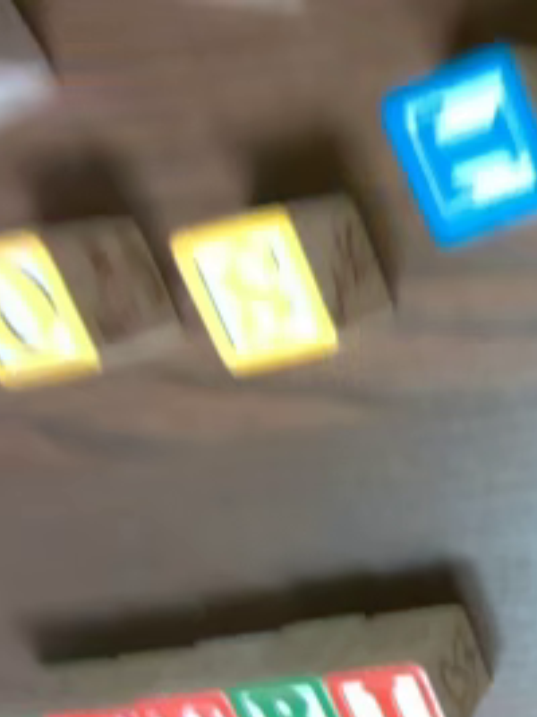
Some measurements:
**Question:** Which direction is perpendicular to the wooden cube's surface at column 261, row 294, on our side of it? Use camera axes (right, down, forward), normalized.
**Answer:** x=-0.52, y=0.28, z=-0.81

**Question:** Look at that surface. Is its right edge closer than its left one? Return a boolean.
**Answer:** True

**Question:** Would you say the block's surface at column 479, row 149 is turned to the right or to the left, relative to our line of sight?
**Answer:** Left.

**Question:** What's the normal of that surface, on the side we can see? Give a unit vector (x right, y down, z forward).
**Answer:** x=-0.53, y=0.29, z=-0.80

